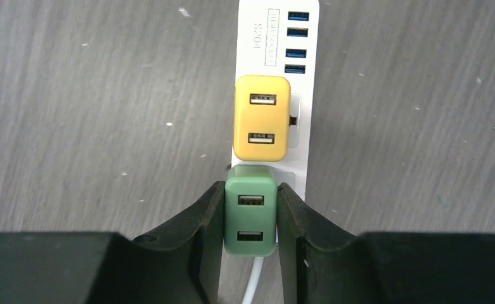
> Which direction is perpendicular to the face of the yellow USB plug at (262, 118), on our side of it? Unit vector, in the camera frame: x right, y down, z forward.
x=0.03, y=0.08, z=-1.00
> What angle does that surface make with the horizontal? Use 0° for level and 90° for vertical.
2 deg.
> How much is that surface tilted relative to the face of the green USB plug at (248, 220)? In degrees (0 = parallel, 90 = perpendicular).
1 deg.
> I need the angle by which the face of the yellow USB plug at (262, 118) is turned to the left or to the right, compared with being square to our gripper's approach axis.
Right by 4 deg.
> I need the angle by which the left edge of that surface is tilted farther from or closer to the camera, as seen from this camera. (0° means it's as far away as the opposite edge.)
Closer by 5 deg.
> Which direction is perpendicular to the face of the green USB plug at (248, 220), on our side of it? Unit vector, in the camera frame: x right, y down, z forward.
x=0.01, y=0.08, z=-1.00
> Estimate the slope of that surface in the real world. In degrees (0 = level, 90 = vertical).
3 deg.
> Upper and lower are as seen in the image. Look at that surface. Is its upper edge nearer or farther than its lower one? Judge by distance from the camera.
Nearer.
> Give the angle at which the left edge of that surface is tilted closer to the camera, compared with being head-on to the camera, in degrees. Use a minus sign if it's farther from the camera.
1
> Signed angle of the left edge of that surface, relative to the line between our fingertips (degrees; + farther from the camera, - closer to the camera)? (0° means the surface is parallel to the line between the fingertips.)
-2
